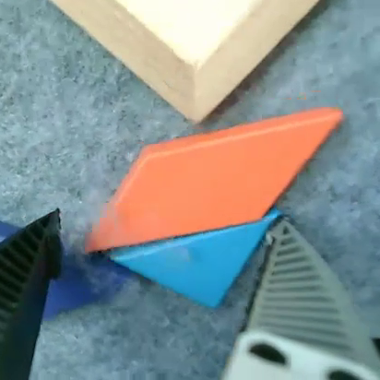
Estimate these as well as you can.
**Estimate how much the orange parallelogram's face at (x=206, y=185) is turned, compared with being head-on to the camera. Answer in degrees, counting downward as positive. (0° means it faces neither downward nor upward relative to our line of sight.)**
24

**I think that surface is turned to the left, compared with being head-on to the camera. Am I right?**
nope

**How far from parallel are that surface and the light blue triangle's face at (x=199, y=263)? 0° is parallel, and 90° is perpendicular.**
1°

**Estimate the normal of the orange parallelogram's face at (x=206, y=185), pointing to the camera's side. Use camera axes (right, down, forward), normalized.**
[0.10, 0.41, -0.91]

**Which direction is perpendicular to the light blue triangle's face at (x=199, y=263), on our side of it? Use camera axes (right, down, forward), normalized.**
[0.13, 0.41, -0.90]

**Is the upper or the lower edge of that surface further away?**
lower

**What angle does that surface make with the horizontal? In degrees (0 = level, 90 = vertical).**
2°

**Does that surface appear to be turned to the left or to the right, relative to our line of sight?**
right

